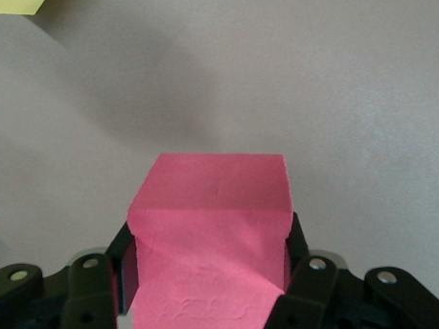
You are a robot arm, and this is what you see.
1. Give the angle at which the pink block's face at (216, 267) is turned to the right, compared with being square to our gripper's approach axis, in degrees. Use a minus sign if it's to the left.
0
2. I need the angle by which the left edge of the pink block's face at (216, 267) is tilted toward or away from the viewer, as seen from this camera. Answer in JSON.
{"direction": "away", "degrees": 3}
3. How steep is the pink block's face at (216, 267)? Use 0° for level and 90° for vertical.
1 degree
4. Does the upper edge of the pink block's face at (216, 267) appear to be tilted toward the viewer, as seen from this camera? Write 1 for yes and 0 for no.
1
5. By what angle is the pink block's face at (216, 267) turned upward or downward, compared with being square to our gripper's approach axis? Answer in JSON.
{"direction": "down", "degrees": 7}
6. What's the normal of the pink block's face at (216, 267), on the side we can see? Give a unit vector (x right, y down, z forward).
(-0.04, 0.36, -0.93)
